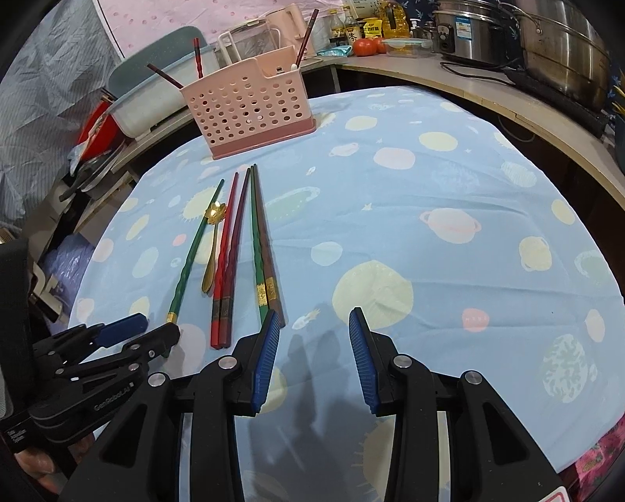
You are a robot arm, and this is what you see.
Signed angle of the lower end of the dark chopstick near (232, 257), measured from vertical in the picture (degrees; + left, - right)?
8
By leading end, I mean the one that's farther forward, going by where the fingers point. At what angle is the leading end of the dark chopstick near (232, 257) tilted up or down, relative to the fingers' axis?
Up by 35°
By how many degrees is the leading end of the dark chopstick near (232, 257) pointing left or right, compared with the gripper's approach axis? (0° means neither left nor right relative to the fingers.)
Left by 8°
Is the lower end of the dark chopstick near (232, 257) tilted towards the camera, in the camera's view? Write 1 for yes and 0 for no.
1
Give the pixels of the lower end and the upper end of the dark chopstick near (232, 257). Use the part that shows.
(224, 348) and (249, 167)
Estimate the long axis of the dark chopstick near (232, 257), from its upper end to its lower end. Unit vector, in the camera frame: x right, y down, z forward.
x=0.10, y=0.74, z=-0.66
